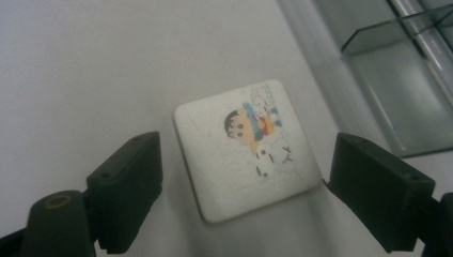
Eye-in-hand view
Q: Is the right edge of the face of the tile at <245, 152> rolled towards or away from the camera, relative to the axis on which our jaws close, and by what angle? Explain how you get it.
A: Normal (right, down, forward): [-0.02, -0.21, -0.98]
Line between the fingertips: [1.00, 0.01, 0.01]
Result: 1° towards
